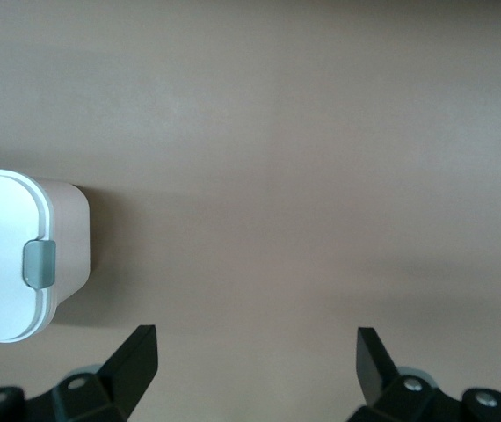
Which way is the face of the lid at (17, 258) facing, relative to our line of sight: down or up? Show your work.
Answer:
Normal (right, down, forward): x=-0.07, y=0.10, z=-0.99
Result: down
